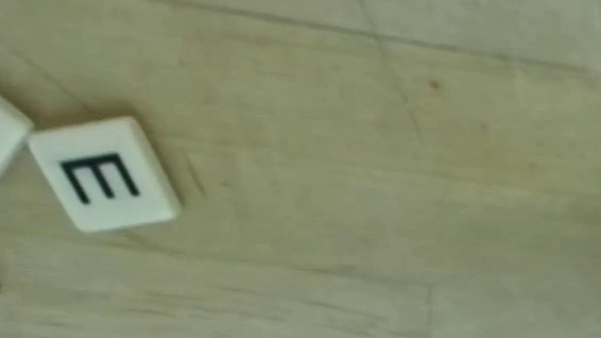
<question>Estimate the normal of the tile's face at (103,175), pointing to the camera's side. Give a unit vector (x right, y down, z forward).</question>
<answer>[-0.36, 0.29, -0.89]</answer>
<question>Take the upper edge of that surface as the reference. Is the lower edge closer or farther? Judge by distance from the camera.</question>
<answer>Farther.</answer>
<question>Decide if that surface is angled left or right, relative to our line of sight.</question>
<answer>Left.</answer>
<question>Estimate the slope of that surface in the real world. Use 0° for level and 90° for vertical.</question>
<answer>1 degree.</answer>
